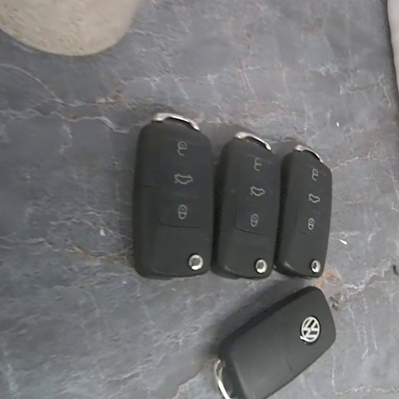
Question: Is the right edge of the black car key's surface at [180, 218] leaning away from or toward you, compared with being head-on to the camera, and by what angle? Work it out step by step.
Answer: Normal (right, down, forward): [0.39, -0.15, -0.91]
Result: 21° away

